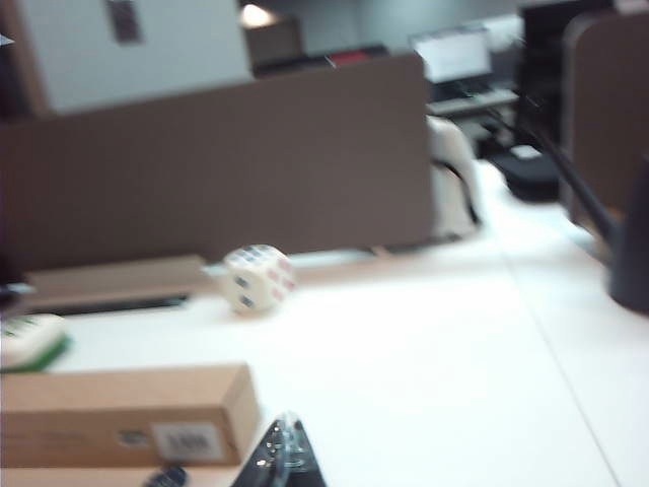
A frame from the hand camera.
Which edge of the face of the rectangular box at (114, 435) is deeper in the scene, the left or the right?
Left
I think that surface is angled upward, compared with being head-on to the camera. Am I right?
No
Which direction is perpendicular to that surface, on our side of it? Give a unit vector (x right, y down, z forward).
x=-0.17, y=0.31, z=-0.93
